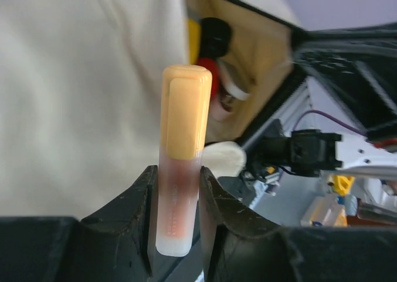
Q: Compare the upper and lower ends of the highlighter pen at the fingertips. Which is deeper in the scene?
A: Lower
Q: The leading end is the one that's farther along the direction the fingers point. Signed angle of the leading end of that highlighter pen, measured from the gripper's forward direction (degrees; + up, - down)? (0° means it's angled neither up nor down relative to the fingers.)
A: 65
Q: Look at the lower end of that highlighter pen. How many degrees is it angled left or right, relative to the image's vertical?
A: 4° left
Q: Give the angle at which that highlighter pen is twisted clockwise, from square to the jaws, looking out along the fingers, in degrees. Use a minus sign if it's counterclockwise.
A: 3
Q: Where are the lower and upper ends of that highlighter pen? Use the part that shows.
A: (173, 256) and (186, 64)
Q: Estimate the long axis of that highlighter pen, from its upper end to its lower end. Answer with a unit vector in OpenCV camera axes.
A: [-0.09, 0.91, 0.41]
